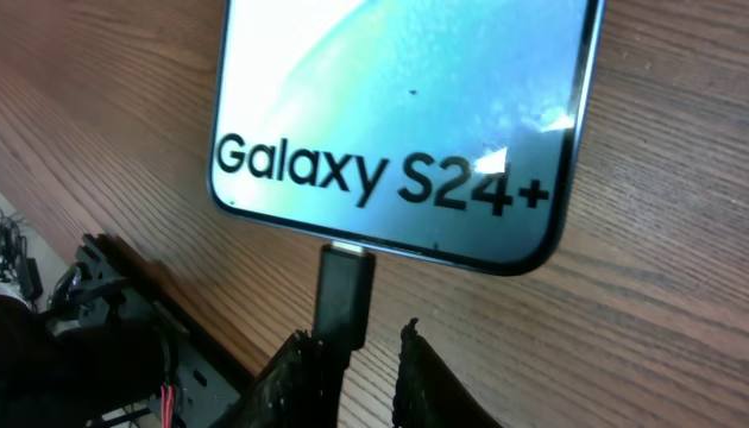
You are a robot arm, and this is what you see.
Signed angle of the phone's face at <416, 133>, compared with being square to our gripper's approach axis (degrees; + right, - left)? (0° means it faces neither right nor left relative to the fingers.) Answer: -20
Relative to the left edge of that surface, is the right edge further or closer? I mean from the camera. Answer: Closer
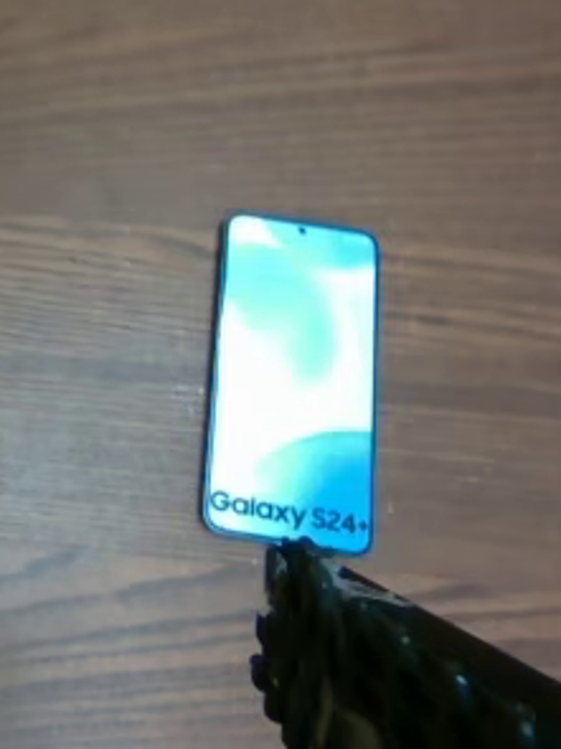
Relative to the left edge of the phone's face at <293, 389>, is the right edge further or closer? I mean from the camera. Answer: Further
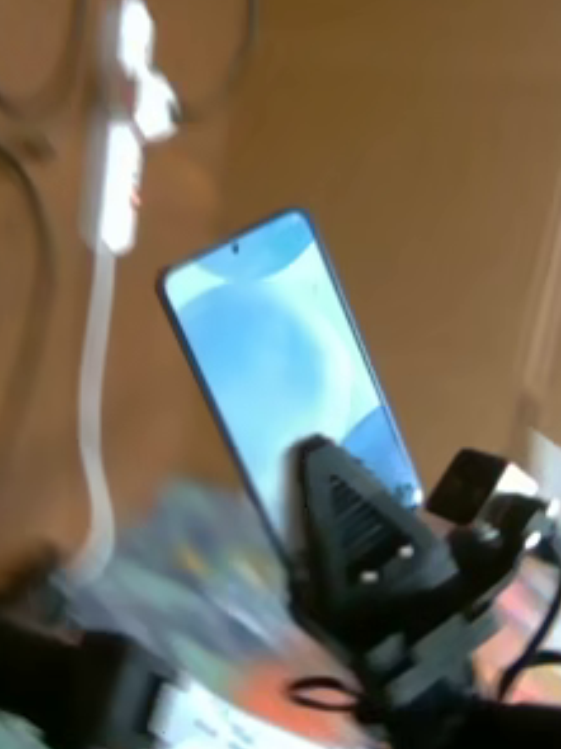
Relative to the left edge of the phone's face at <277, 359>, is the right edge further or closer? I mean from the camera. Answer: Further
